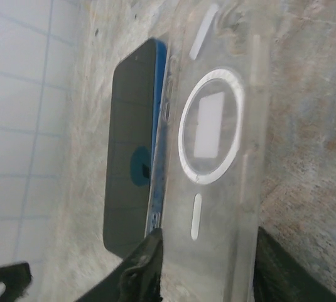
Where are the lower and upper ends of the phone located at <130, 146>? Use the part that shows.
<119, 257> and <142, 35>

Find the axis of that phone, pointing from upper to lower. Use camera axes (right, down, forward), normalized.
(-0.10, 0.99, -0.03)

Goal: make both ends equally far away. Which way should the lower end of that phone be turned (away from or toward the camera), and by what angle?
turn it away from the camera by 3°

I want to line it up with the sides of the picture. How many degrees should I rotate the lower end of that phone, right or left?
turn it right by 6°

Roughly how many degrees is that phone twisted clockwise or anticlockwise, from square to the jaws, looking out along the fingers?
clockwise by 6°

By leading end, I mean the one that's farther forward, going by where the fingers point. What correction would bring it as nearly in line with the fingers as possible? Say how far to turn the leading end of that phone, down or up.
turn it down by 61°

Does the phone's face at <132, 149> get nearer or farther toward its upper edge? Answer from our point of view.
farther

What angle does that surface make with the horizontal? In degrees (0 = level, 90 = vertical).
2°

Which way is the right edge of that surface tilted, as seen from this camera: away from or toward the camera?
toward the camera

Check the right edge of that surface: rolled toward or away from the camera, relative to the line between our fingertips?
toward the camera

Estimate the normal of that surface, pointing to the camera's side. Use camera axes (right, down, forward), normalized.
(-0.82, -0.10, -0.57)

